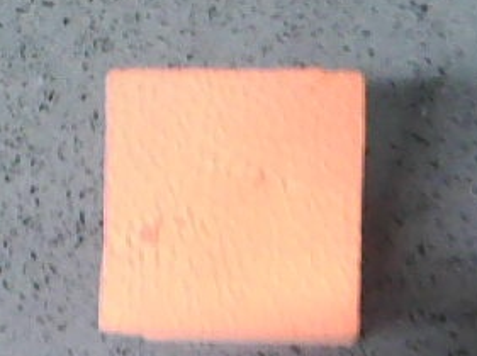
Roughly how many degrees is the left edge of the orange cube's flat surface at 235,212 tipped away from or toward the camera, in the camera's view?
away by 6°
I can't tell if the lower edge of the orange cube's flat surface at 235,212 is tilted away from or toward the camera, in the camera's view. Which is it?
toward
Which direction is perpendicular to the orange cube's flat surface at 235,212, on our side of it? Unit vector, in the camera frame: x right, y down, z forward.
x=-0.09, y=-0.27, z=-0.96
